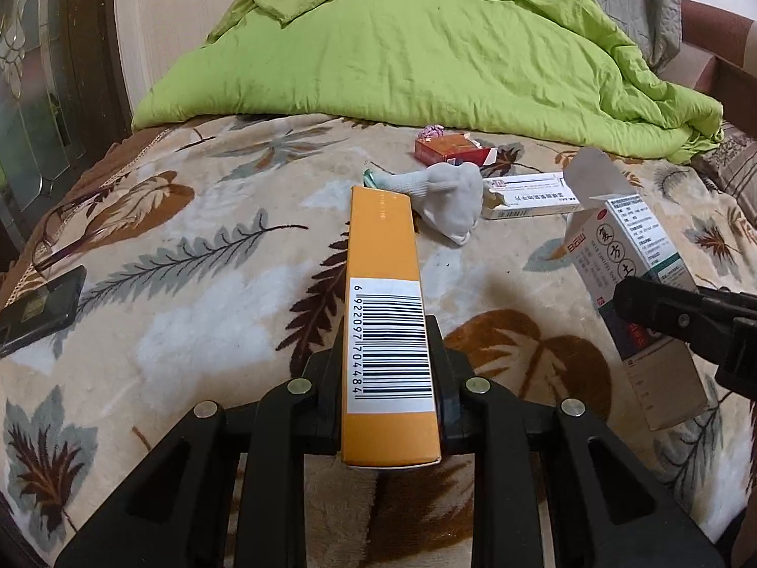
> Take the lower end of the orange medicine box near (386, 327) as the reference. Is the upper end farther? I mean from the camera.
yes
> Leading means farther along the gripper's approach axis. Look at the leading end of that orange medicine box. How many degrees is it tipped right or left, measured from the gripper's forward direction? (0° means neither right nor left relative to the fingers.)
left by 4°
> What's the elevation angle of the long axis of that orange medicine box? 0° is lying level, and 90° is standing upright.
10°
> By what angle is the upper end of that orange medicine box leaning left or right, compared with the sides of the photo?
left by 4°
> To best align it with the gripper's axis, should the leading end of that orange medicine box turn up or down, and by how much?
turn it down by 32°
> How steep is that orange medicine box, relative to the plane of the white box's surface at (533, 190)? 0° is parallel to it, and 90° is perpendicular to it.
0°
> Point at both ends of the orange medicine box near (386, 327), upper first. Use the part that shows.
(377, 185) and (396, 467)
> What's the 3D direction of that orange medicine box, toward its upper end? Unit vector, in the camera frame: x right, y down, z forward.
(-0.04, -0.82, 0.58)
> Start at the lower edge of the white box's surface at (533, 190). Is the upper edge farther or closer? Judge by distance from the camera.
farther
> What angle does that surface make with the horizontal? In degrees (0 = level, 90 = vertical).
11°
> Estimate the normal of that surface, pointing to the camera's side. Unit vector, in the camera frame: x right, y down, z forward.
(-0.06, -0.58, -0.81)
